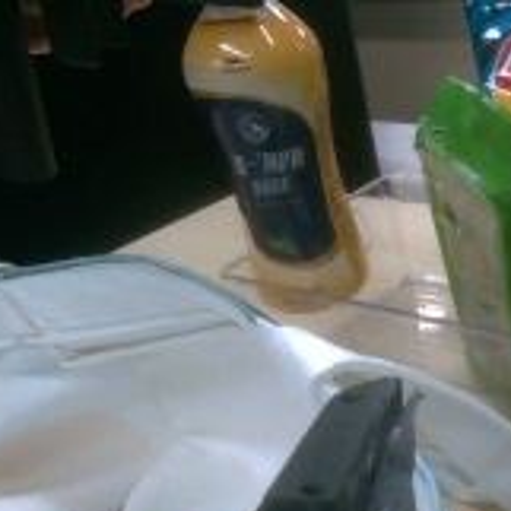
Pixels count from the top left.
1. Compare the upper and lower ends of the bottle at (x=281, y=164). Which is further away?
lower
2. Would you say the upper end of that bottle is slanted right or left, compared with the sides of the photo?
left
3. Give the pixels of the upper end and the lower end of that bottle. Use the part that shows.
(x=235, y=0) and (x=320, y=307)
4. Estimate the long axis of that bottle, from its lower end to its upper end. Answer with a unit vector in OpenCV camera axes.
x=-0.25, y=-0.87, z=-0.42
